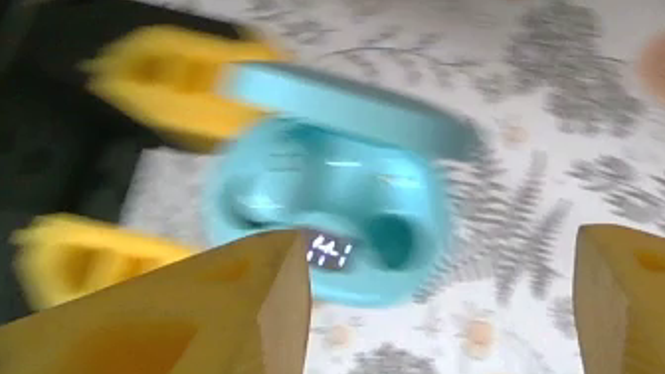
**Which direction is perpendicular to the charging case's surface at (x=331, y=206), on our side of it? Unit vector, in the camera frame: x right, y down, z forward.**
x=-0.03, y=-0.18, z=-0.98

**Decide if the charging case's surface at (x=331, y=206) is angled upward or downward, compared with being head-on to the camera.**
up

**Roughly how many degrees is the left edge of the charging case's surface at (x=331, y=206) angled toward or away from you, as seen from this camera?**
2 degrees away

